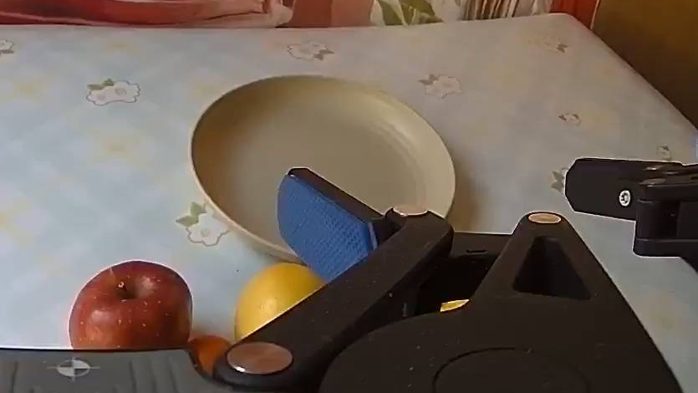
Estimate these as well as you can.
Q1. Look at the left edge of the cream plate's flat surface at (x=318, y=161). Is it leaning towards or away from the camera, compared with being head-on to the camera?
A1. towards

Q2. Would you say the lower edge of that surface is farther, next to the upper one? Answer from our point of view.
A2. no

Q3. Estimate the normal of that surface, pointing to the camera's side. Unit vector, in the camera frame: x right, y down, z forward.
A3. (0.23, -0.68, -0.69)

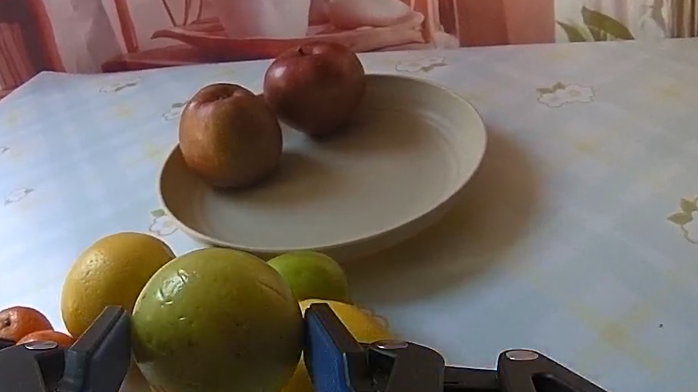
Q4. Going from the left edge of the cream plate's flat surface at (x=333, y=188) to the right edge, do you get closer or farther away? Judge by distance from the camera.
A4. closer

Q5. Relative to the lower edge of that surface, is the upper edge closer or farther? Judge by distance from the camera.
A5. farther

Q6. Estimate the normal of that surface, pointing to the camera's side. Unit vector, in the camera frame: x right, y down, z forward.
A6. (-0.16, -0.81, -0.56)

